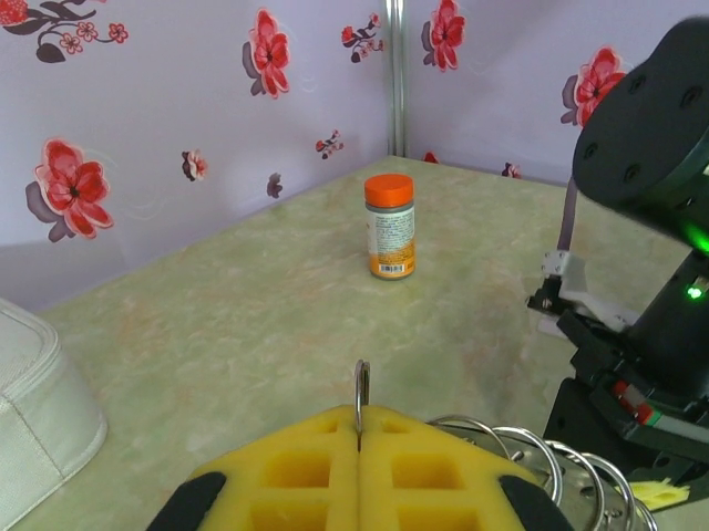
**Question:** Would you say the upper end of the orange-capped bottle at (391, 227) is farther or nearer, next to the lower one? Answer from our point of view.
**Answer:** nearer

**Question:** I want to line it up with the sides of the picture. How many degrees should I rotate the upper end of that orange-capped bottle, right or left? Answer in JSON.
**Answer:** {"turn": "right", "degrees": 3}

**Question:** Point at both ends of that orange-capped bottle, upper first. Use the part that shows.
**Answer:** (388, 173) and (394, 279)

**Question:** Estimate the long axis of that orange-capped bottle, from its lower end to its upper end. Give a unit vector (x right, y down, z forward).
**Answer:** [-0.09, -0.87, -0.48]

